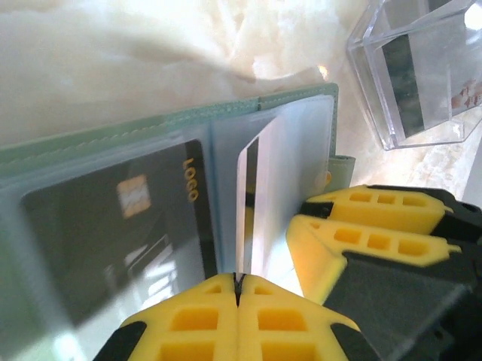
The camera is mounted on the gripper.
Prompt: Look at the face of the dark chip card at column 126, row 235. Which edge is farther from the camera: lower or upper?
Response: The lower edge.

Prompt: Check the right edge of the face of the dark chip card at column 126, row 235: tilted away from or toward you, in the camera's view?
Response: Away from me.

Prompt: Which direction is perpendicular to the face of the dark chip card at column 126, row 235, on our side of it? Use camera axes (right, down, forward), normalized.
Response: x=0.70, y=0.24, z=-0.67

